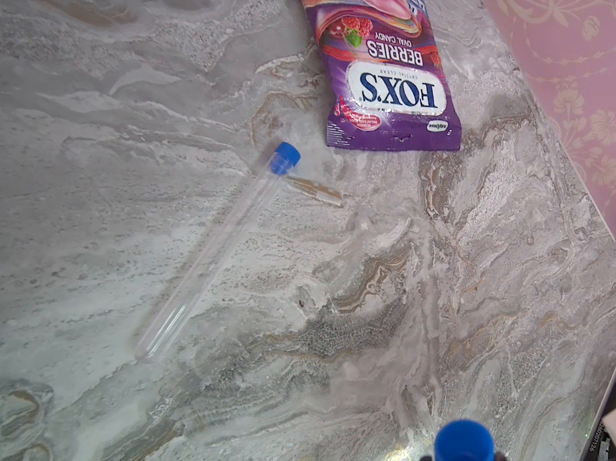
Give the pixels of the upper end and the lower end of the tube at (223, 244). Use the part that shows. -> (292, 146) and (142, 360)
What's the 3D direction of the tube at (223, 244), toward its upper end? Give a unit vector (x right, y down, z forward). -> x=0.50, y=-0.82, z=0.29
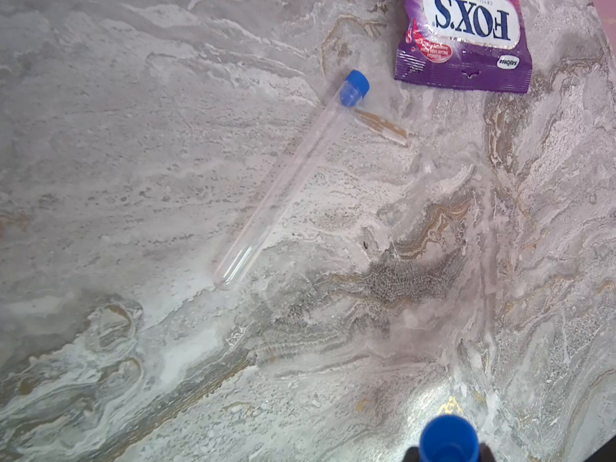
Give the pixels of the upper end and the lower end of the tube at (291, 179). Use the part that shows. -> (363, 75) and (217, 287)
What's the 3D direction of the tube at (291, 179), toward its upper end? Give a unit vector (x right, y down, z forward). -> x=0.53, y=-0.83, z=0.17
